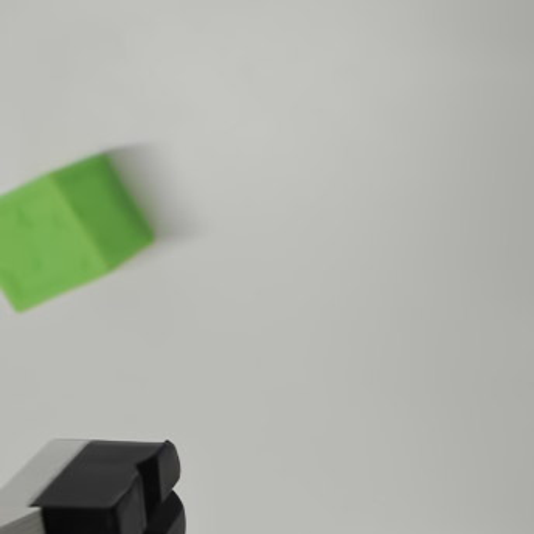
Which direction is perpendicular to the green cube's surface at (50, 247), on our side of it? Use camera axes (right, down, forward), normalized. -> [-0.31, 0.29, -0.90]
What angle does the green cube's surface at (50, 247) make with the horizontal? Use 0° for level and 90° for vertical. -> 2 deg
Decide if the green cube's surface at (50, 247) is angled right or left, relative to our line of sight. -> left
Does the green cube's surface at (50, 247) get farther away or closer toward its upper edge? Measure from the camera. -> closer
